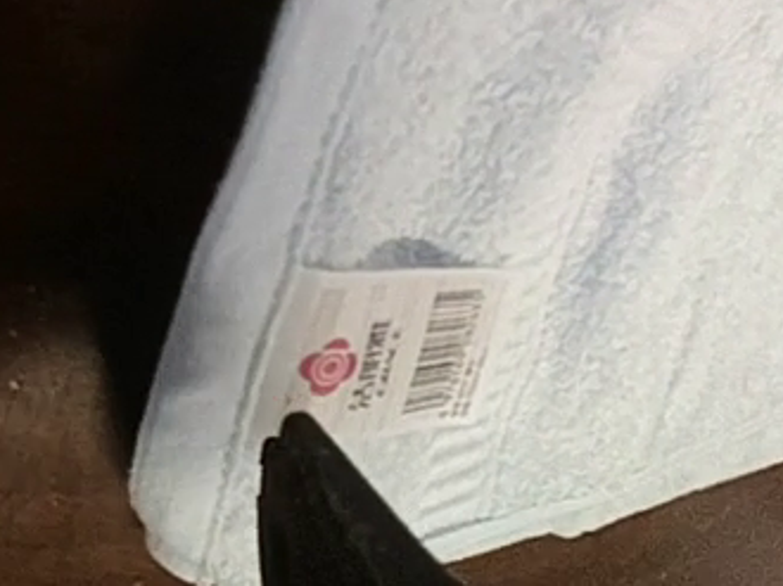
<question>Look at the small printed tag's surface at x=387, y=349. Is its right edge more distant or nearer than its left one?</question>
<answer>More distant</answer>
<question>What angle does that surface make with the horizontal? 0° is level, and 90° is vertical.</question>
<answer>5 deg</answer>
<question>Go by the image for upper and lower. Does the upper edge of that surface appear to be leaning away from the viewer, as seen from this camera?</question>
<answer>No</answer>
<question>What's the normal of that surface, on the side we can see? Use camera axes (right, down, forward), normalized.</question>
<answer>[0.56, 0.47, -0.68]</answer>
